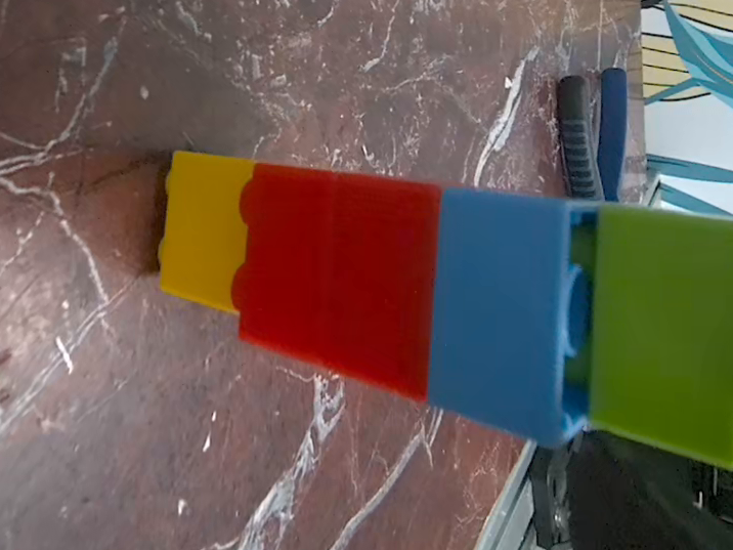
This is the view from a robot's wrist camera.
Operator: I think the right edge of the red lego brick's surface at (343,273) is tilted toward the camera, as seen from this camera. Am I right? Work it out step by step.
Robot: Normal (right, down, forward): x=-0.54, y=-0.02, z=-0.84
Result: Yes
